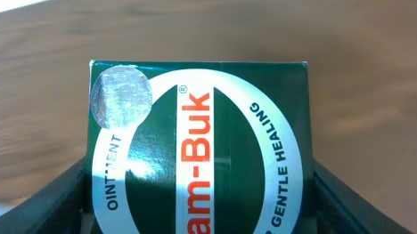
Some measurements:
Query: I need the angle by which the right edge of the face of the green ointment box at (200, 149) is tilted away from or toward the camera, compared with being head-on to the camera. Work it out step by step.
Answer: Normal (right, down, forward): [0.05, -0.05, -1.00]
Result: Away by 2 degrees
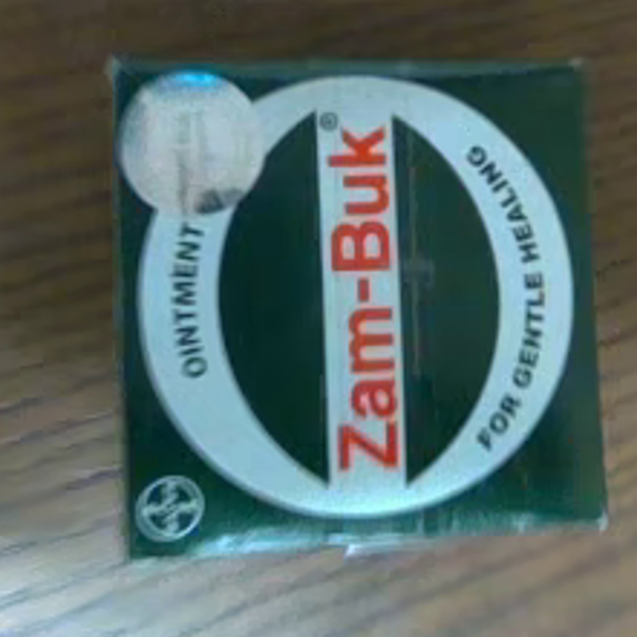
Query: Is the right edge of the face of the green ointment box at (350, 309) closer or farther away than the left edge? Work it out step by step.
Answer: Normal (right, down, forward): [0.11, 0.05, -0.99]
Result: Farther away
